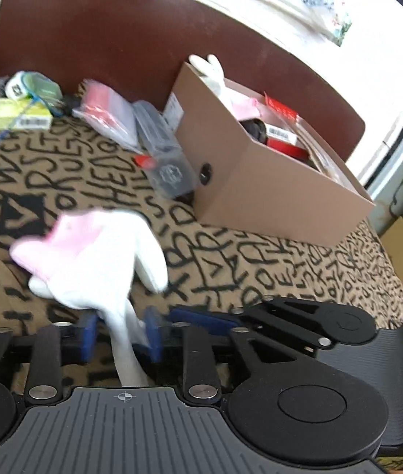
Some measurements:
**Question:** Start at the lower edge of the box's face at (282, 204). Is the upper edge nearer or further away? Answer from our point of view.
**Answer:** Nearer.

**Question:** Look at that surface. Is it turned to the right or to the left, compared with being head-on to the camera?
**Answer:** Right.

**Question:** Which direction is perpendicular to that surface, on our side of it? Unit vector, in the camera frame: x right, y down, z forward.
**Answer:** (0.22, 0.79, -0.57)

